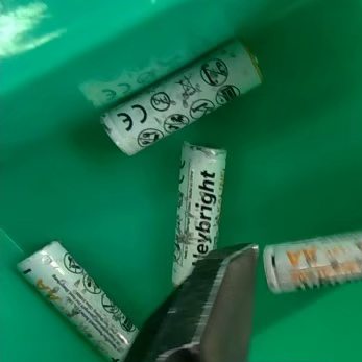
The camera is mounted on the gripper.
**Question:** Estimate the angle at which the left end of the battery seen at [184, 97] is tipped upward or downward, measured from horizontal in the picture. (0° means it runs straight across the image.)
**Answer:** 31° downward

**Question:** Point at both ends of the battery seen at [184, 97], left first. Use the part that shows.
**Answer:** [113, 141] and [253, 56]

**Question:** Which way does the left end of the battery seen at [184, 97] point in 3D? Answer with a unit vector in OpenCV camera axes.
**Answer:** x=-0.82, y=0.54, z=0.17

